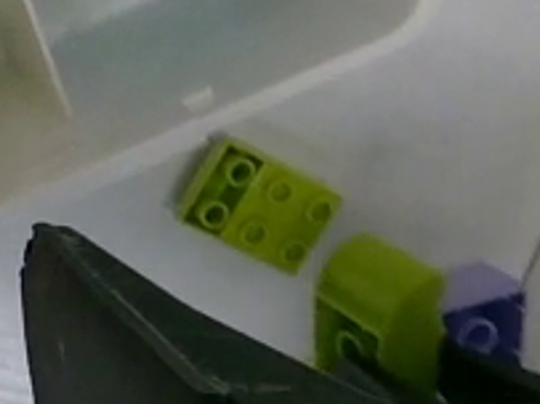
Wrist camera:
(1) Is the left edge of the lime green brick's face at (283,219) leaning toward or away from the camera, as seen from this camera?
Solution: toward
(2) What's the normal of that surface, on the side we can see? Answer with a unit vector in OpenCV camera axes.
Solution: (0.46, 0.30, -0.84)
